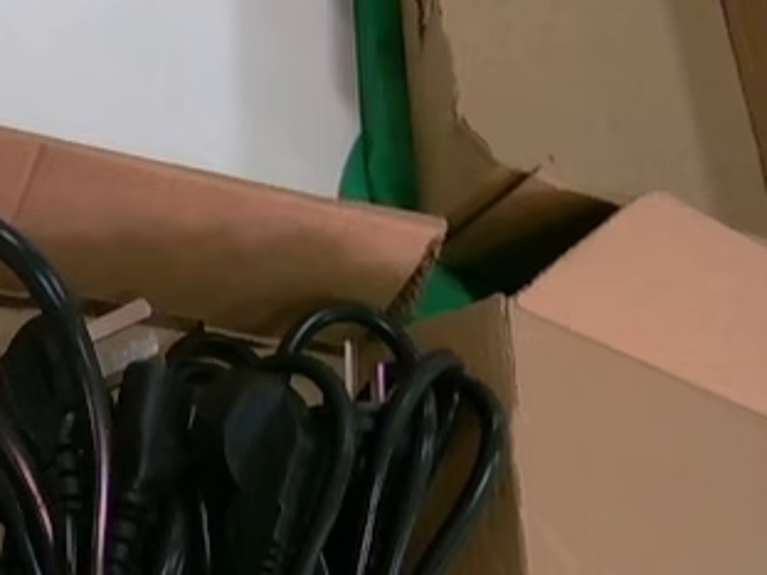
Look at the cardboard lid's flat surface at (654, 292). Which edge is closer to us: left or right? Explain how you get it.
Normal (right, down, forward): x=0.48, y=0.42, z=-0.77
Result: the left edge
